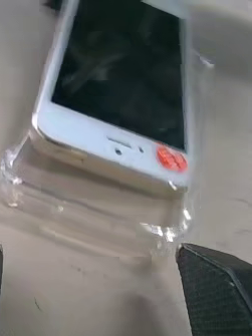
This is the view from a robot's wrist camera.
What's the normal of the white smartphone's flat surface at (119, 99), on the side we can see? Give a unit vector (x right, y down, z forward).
[0.35, -0.65, -0.68]
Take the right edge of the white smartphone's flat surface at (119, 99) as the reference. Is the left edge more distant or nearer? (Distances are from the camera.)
nearer
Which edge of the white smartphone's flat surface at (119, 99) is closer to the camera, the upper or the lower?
the lower edge
